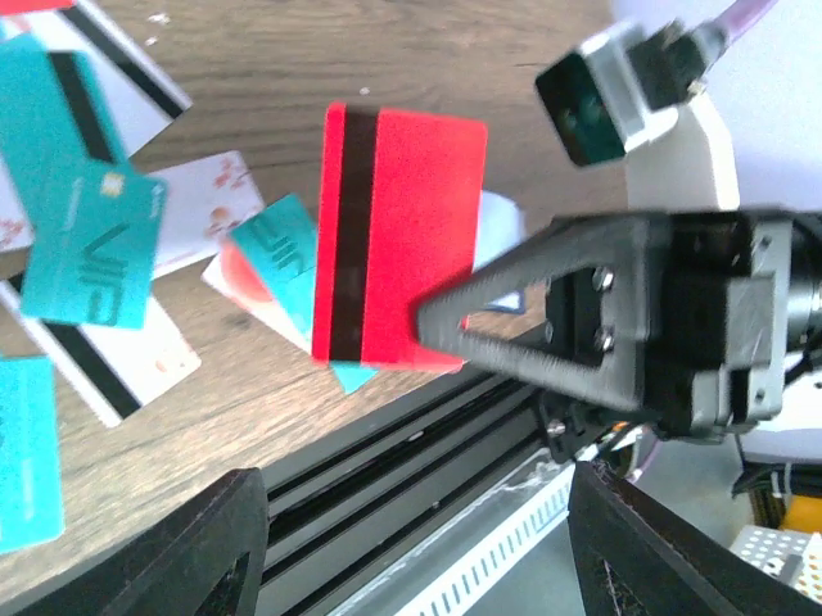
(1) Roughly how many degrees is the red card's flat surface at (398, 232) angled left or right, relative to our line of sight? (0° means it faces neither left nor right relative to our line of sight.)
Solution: right by 8 degrees
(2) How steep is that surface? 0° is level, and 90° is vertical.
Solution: 32 degrees
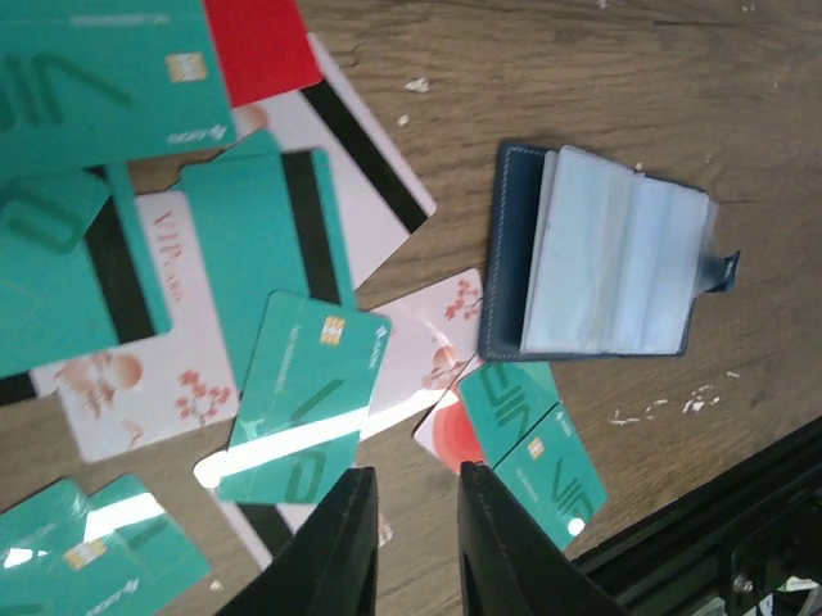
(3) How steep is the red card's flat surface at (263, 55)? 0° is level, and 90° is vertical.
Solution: 1 degree
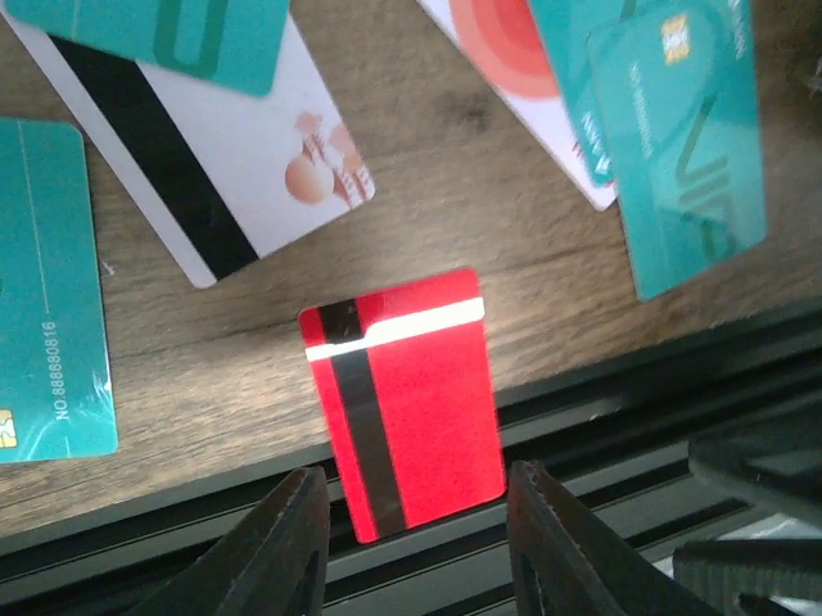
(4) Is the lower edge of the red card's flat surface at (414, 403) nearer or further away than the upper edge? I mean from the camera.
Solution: further away
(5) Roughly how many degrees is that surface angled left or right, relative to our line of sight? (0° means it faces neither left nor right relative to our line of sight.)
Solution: right by 17 degrees
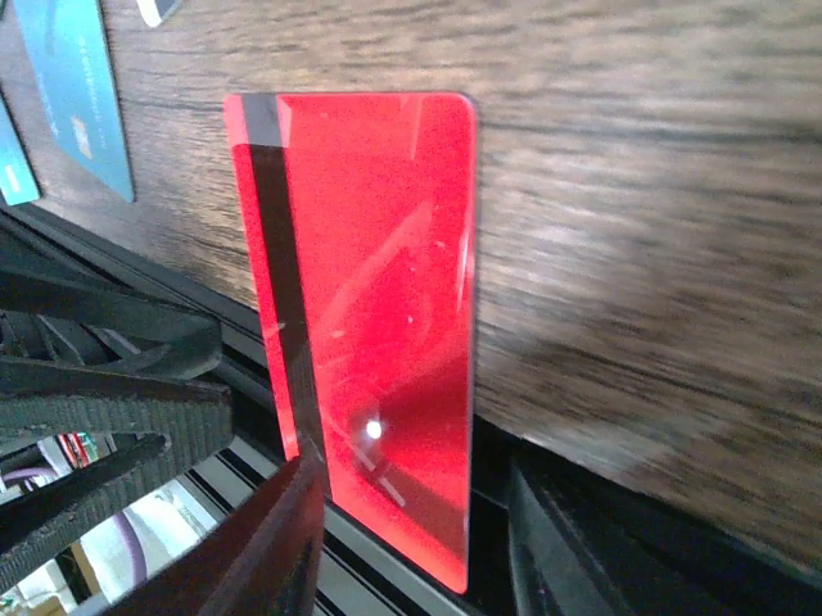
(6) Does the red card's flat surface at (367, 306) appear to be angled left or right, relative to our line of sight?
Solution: left
